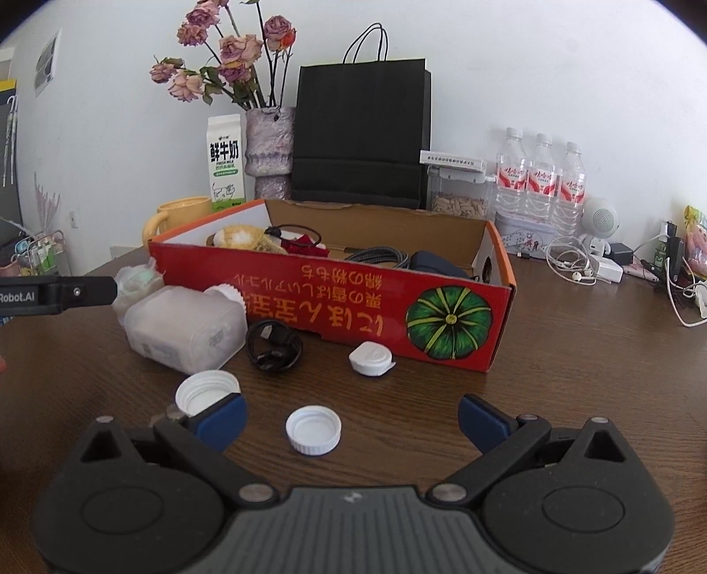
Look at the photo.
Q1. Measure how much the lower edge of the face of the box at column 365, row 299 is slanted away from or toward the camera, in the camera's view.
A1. Away by 27 degrees.

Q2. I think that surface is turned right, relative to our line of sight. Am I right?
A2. No.

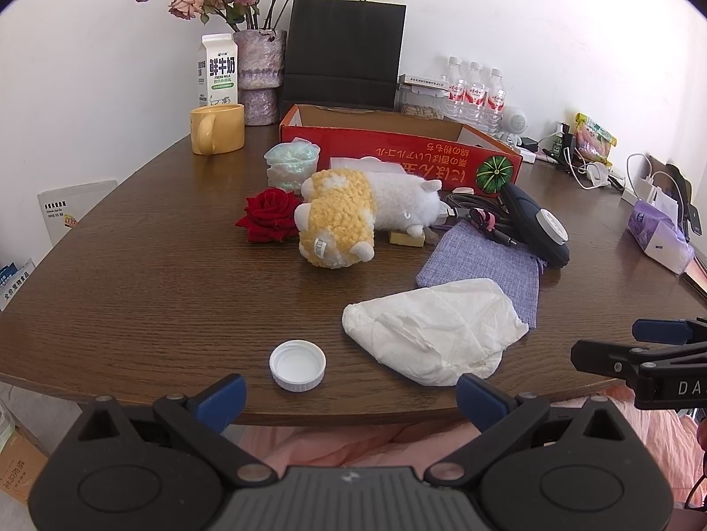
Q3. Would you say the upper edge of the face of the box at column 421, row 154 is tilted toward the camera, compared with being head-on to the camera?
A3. Yes.

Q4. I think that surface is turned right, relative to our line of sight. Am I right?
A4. Yes.

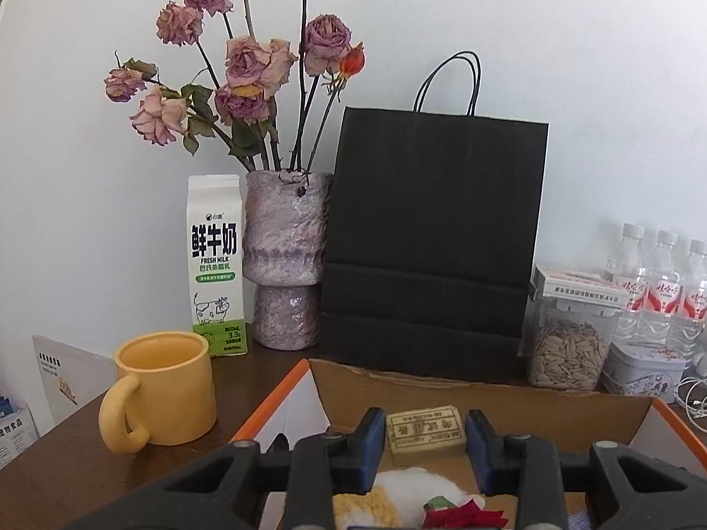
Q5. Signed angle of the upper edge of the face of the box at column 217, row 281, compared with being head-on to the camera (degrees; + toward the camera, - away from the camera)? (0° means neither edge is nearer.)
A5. 11

